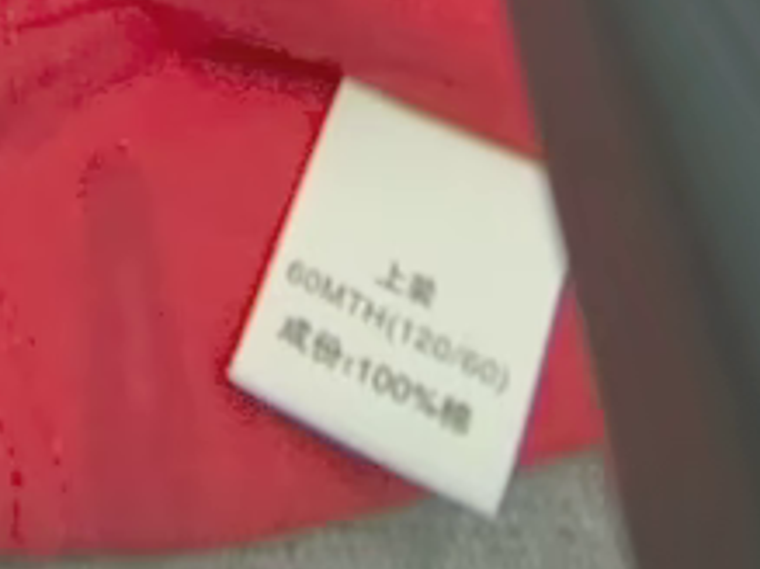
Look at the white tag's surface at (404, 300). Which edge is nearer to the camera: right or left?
Left
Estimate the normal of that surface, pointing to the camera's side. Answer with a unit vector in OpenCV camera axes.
[0.21, -0.14, -0.97]
